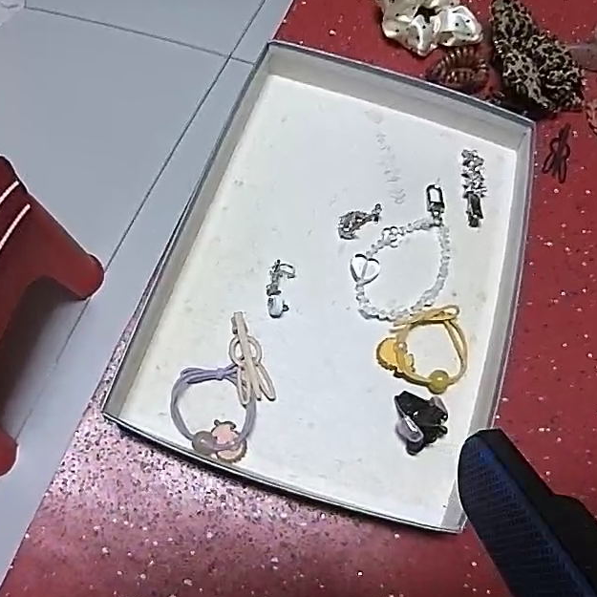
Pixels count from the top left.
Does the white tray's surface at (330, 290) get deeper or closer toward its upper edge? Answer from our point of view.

deeper

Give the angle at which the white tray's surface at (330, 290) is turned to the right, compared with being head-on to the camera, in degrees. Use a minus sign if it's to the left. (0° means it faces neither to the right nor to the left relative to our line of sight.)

8

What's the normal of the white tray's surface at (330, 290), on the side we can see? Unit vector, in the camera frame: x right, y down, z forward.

[0.08, -0.35, -0.93]

